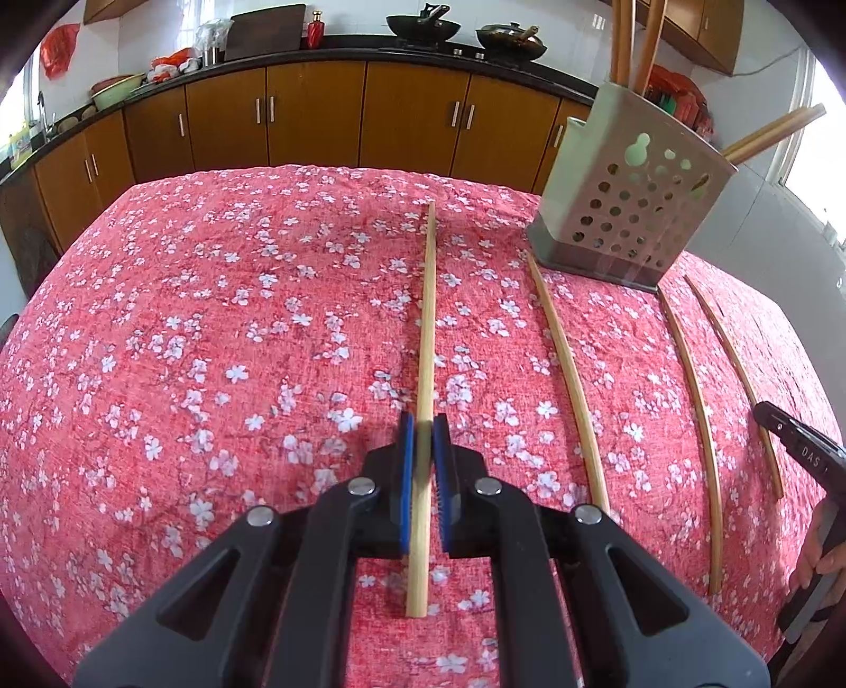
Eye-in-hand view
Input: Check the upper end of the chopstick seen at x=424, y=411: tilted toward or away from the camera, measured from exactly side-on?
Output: away
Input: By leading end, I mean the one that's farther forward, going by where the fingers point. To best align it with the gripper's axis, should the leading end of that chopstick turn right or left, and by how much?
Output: turn it 3° left
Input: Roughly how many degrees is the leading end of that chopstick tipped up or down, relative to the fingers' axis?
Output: 35° up
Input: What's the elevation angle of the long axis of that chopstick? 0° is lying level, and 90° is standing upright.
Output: 0°
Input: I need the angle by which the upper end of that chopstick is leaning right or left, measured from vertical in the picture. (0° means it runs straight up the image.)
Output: 2° right
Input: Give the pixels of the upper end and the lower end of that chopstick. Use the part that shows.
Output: x=432, y=201 and x=415, y=617
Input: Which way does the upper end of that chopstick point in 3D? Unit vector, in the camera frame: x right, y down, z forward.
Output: (0.04, -0.77, 0.64)
